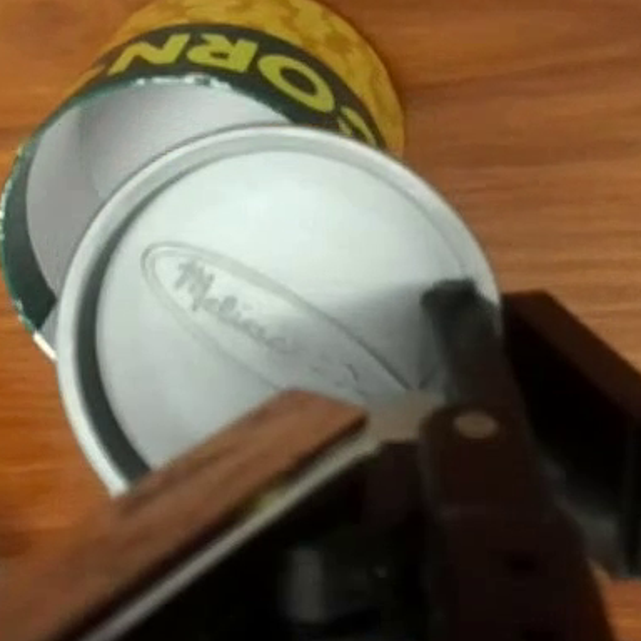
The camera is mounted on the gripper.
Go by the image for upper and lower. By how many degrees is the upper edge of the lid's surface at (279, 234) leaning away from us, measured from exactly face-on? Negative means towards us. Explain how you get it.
Normal (right, down, forward): (-0.27, 0.26, -0.93)
Result: -12
